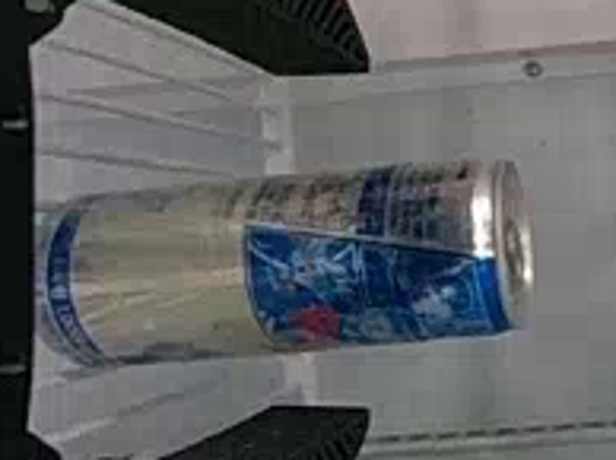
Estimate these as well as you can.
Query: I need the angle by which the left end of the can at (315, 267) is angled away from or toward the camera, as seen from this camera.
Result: Away by 29°
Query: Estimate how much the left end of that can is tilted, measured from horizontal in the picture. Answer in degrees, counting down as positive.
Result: 4
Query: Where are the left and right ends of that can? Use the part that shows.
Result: (36, 287) and (532, 251)
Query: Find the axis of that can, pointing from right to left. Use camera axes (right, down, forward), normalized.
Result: x=-0.89, y=0.08, z=0.45
